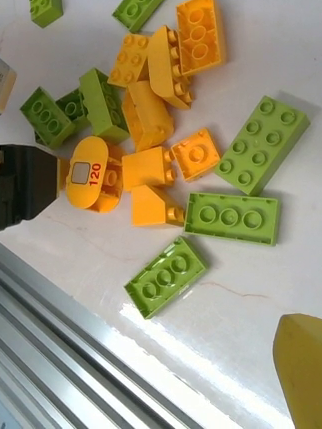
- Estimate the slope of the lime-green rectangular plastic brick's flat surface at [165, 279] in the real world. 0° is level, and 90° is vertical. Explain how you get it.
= Normal (right, down, forward): [-0.49, -0.16, -0.86]
Up: [-0.46, -0.11, -0.88]
Result: 3 degrees
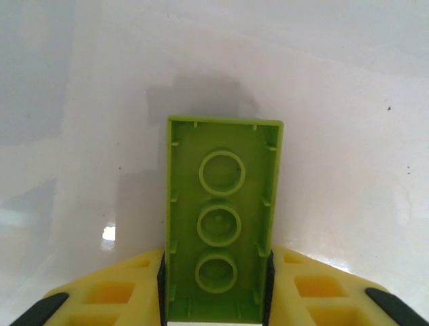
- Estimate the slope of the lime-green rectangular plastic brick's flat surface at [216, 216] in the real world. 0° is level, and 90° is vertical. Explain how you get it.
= Normal (right, down, forward): [0.04, 0.18, -0.98]
Up: [0.08, 0.19, -0.98]
Result: 3 degrees
